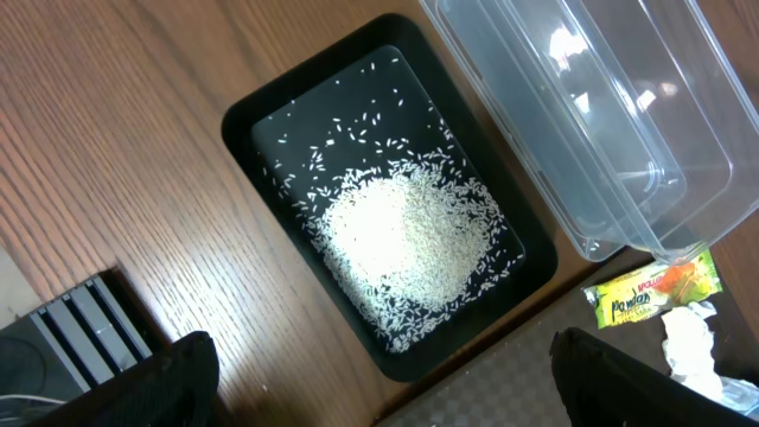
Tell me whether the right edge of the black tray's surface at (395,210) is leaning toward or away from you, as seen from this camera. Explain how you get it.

Normal (right, down, forward): [0.14, 0.00, -0.99]
Result: Away.

